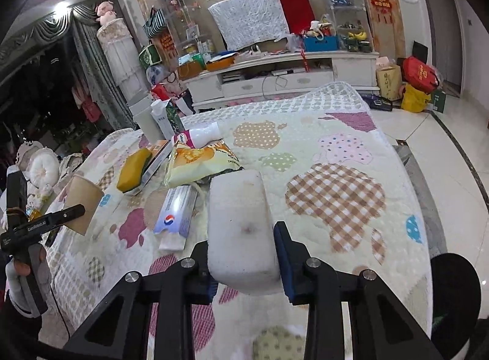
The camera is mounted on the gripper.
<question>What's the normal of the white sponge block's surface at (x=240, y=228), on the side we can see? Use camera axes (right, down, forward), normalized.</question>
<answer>[-0.12, -0.68, -0.72]</answer>
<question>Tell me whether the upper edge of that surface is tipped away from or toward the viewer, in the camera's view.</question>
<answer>Away.</answer>
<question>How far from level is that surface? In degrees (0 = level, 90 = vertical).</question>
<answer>9 degrees.</answer>
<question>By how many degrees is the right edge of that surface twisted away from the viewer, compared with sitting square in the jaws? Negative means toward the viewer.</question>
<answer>-7</answer>
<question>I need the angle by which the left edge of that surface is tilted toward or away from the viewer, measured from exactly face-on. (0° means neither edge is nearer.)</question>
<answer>Away by 9 degrees.</answer>
